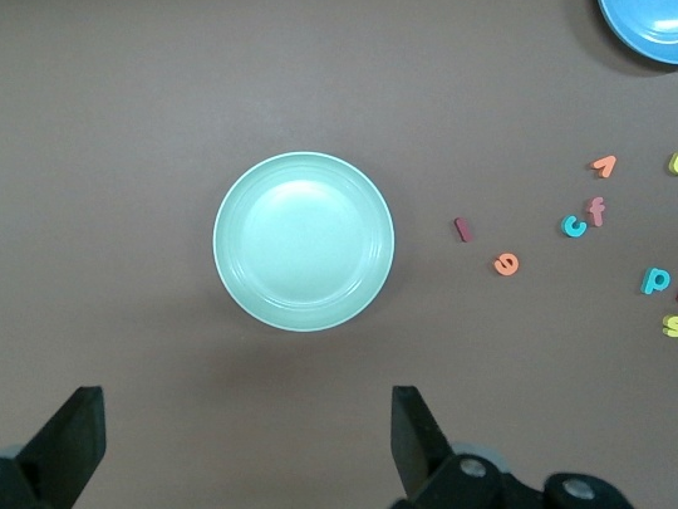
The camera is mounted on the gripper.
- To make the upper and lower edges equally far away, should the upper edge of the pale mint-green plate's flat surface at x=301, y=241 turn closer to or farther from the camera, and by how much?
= turn it 6° farther from the camera
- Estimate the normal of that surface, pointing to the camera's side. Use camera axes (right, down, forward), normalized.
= (0.12, 0.13, -0.98)
